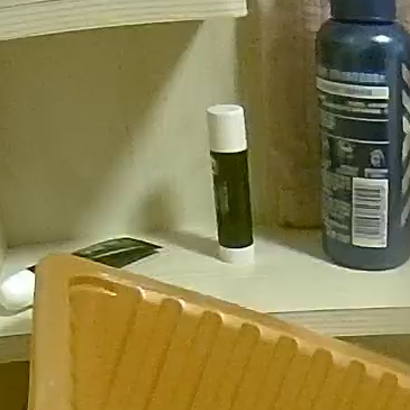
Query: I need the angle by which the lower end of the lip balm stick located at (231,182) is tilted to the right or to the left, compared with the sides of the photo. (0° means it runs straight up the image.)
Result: 3° right
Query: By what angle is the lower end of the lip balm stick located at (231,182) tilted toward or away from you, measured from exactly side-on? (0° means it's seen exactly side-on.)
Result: 16° away
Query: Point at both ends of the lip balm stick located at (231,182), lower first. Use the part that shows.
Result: (235,261) and (225,104)
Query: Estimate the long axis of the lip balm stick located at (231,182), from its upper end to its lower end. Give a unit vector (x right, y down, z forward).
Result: (0.05, 0.95, 0.30)
